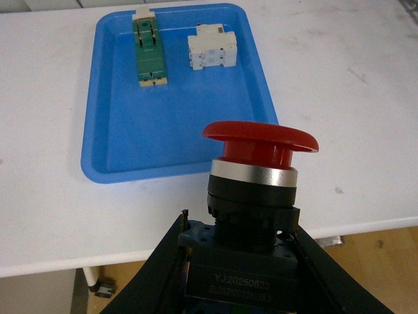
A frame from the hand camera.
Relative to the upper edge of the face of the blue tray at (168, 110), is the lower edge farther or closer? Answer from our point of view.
closer

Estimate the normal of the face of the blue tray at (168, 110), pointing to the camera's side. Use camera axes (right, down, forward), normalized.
(-0.01, -0.44, -0.90)

